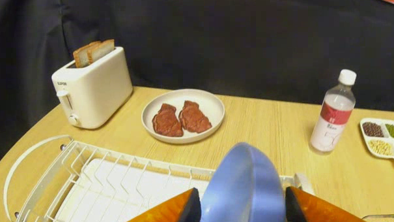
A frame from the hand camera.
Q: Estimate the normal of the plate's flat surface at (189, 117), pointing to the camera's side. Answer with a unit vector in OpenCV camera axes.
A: [-0.08, -0.79, -0.61]
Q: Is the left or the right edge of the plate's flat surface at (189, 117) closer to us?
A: right
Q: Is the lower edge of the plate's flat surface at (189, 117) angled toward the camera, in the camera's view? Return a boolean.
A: true
